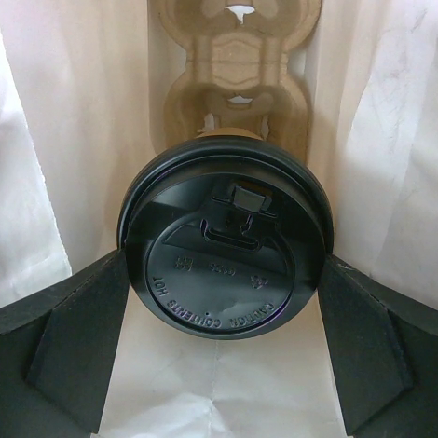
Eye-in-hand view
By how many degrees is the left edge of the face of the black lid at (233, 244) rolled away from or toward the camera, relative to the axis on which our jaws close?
3 degrees toward the camera
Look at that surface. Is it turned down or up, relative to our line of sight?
down
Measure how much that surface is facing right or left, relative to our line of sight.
4 degrees right
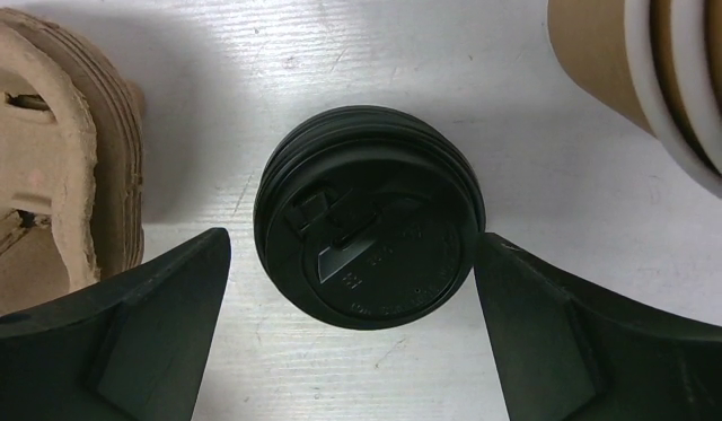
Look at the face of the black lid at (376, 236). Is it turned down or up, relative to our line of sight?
down
